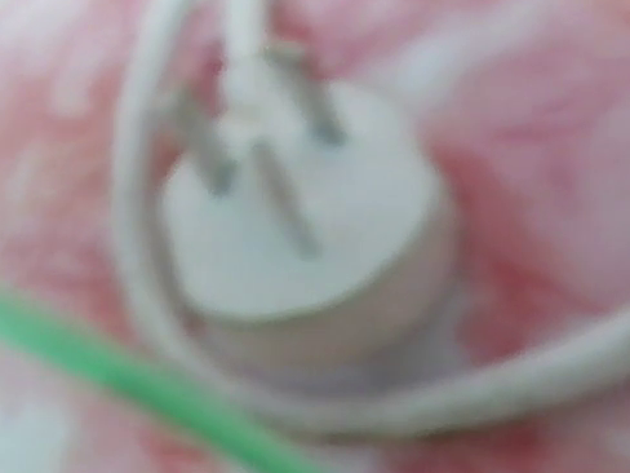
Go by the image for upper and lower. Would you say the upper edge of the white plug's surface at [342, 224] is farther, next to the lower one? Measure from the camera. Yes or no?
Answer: yes
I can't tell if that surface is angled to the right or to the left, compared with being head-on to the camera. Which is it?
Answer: left
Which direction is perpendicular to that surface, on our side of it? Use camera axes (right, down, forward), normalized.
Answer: x=-0.31, y=-0.48, z=-0.82
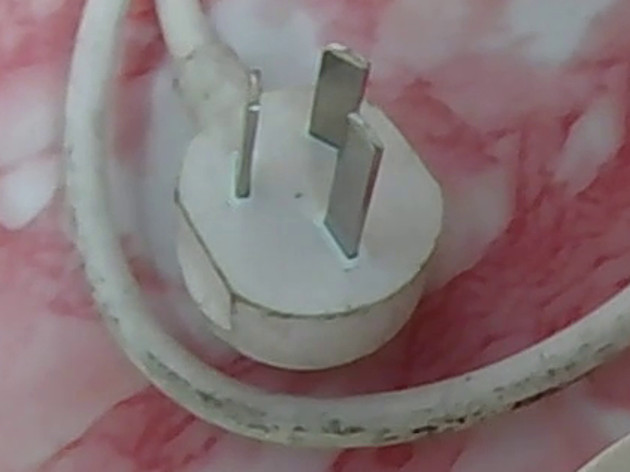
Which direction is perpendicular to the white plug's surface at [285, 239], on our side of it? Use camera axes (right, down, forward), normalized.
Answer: x=0.08, y=-0.51, z=-0.86
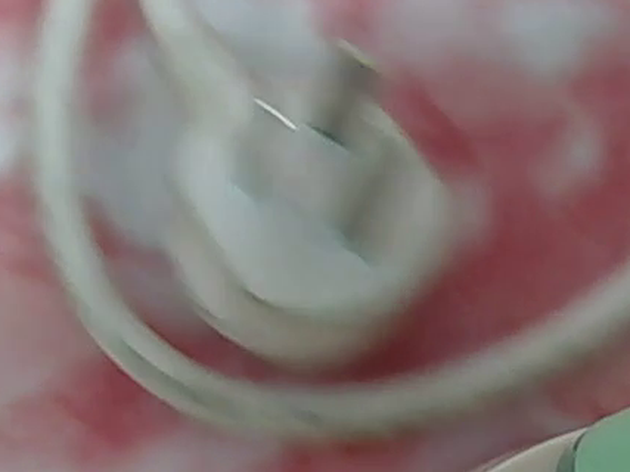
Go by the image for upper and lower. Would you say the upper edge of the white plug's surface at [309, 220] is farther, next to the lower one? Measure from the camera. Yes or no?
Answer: yes
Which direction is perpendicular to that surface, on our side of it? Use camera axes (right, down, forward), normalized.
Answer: x=0.23, y=-0.36, z=-0.90
